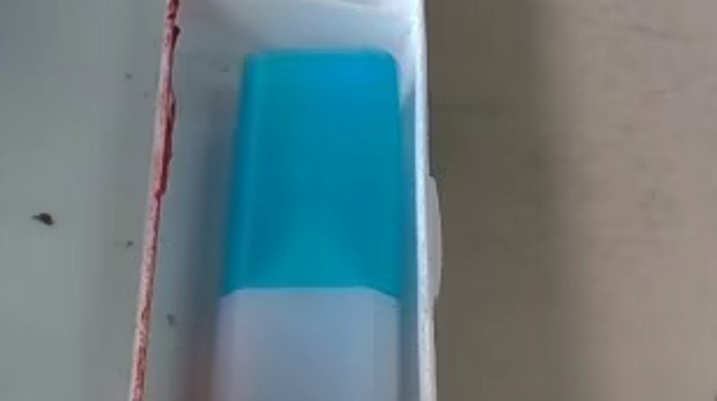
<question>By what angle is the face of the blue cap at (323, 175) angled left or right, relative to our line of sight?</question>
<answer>3° right.</answer>
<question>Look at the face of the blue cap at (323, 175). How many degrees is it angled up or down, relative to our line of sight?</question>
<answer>34° up.</answer>
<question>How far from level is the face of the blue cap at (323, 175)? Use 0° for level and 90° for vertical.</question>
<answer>10°.</answer>
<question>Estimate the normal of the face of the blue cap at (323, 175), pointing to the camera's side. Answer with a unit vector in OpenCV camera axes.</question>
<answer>(0.08, -0.54, -0.84)</answer>
